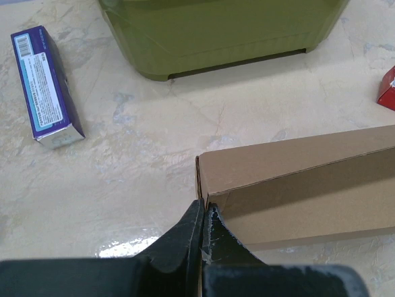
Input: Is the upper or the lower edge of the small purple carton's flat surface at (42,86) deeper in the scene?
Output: upper
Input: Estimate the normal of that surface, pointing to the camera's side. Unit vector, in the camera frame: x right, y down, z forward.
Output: (-0.05, -0.38, -0.92)
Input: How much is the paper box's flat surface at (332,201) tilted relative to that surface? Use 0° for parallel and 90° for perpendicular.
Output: 11°
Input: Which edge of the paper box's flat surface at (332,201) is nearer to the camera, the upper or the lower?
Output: lower
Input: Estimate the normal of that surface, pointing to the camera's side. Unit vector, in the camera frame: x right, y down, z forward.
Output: (-0.07, -0.55, -0.83)
